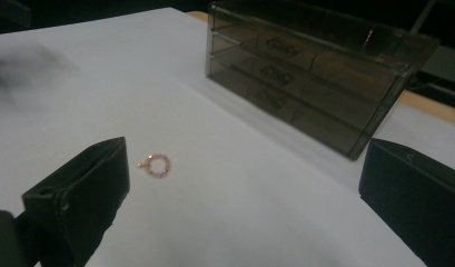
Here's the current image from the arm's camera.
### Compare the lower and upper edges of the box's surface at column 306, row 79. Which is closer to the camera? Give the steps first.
Normal (right, down, forward): (-0.68, 0.41, -0.60)
Result: Upper.

